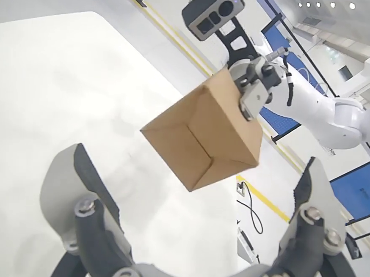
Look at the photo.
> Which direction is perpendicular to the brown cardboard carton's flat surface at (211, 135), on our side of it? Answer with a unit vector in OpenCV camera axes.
(-0.47, 0.52, -0.71)
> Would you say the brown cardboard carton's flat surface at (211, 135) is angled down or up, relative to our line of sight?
down
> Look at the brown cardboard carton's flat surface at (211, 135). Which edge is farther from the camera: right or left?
left
